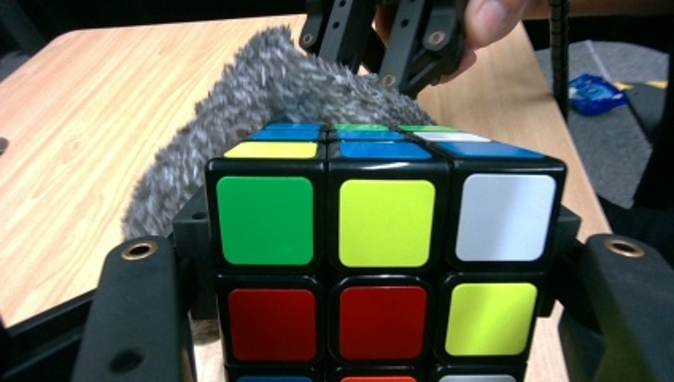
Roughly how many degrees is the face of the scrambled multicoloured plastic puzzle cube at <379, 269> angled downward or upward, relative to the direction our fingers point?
0°

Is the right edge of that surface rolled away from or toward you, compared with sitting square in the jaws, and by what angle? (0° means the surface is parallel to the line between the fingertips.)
0°

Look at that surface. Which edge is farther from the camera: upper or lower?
lower

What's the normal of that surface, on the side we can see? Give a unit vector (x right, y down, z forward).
x=0.00, y=0.30, z=-0.95

